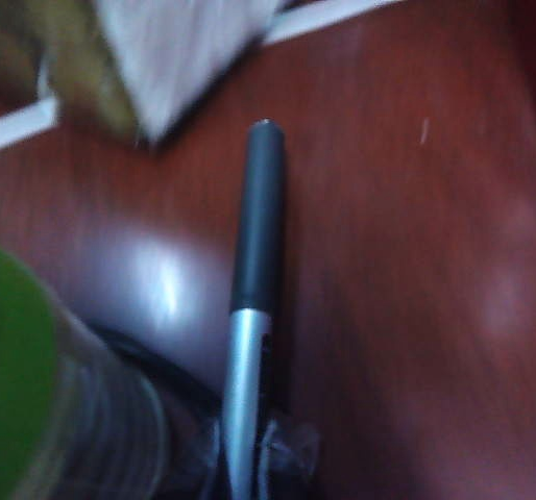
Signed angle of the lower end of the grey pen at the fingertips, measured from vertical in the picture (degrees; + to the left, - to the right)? 5
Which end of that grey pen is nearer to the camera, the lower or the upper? The lower end
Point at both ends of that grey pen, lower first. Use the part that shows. x=233, y=499 and x=269, y=120
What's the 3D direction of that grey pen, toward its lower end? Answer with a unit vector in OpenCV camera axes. [-0.07, 0.87, -0.49]
